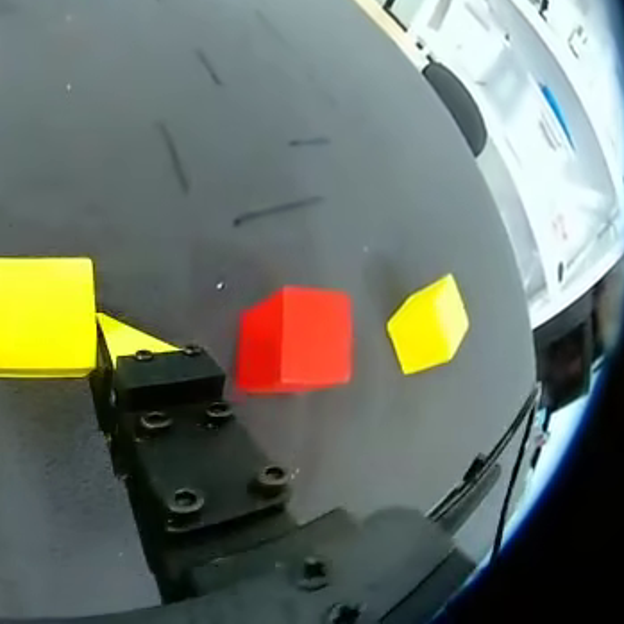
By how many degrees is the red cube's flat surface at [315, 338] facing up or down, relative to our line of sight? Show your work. Normal (right, down, forward): (0.60, -0.25, -0.76)
Result: 13° up
